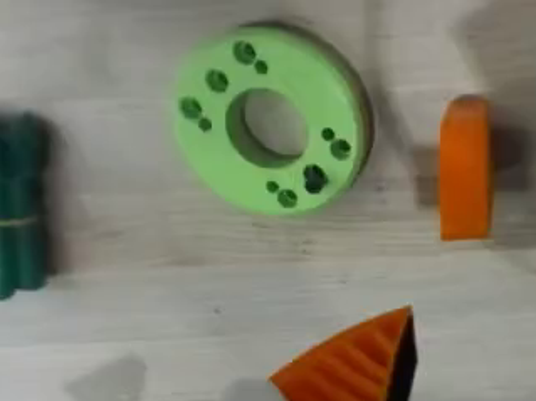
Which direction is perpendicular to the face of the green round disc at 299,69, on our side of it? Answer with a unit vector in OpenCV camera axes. [-0.33, 0.31, -0.89]
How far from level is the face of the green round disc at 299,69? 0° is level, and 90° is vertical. 1 degree
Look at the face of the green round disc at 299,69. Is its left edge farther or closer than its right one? Farther
